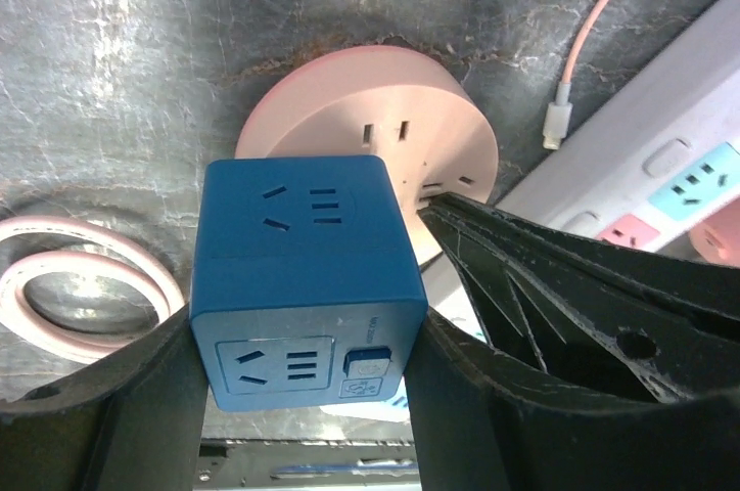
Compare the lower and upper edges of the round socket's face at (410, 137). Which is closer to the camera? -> The upper edge
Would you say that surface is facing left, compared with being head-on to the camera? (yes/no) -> No
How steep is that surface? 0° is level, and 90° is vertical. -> 4°
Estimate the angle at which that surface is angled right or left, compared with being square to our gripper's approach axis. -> 11° right
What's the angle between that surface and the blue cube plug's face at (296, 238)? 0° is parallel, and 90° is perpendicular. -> 88°
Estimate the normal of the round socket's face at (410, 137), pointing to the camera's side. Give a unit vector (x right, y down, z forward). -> [0.28, 0.71, -0.65]
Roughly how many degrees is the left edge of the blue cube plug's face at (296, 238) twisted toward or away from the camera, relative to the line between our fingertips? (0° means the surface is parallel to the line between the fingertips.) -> 2° toward the camera
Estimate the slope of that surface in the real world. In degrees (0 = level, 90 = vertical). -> 87°
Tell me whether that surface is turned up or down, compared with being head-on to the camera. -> Up
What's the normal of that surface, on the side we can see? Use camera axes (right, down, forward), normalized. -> [0.12, -0.67, -0.74]
